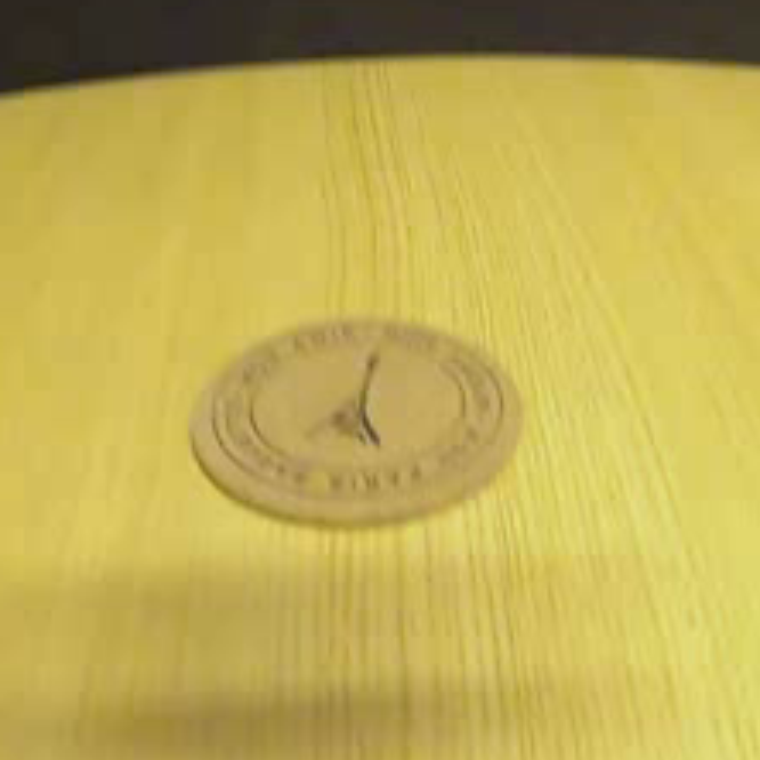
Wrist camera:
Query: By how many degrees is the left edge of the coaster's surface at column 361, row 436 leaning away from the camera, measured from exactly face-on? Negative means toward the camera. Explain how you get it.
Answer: Normal (right, down, forward): [-0.01, -0.80, -0.60]
Result: 2
